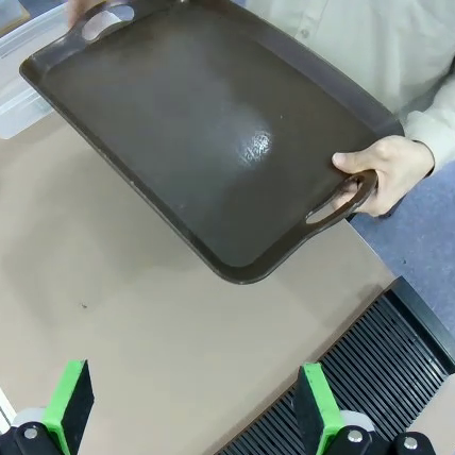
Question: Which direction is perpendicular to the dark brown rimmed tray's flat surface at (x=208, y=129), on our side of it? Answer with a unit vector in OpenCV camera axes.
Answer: x=0.12, y=-0.39, z=-0.91

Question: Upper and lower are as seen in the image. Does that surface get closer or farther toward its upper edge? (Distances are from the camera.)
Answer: Farther.

